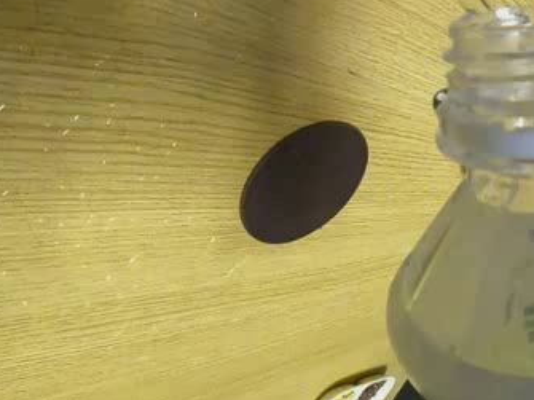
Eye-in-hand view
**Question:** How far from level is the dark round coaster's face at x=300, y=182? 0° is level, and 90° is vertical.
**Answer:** 1 degree

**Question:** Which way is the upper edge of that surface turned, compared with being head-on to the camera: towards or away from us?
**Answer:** towards

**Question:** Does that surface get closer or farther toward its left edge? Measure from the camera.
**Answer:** closer

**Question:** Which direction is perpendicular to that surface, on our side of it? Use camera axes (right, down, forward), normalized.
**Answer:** x=0.49, y=0.57, z=-0.66

